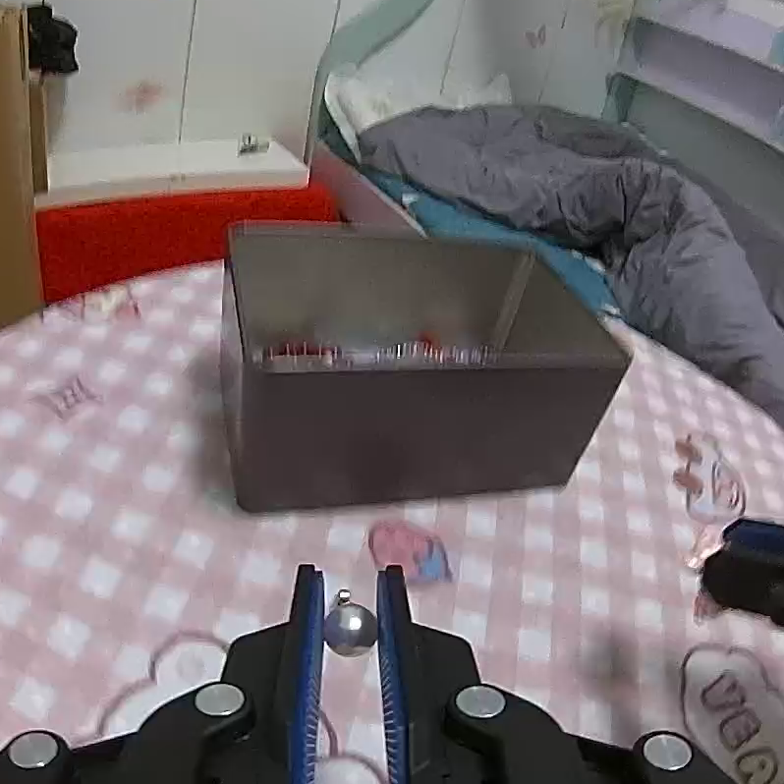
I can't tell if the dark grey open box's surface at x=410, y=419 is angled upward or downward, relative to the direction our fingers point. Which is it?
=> down
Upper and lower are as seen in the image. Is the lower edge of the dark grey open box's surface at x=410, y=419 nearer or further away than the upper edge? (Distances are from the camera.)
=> further away
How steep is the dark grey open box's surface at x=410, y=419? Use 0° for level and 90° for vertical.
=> 90°
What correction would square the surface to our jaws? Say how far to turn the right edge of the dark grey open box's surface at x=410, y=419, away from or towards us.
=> turn it 13° towards us
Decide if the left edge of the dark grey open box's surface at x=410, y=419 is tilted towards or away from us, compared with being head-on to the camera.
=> towards
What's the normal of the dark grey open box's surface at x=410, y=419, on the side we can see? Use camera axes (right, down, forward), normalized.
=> x=0.27, y=0.64, z=-0.72
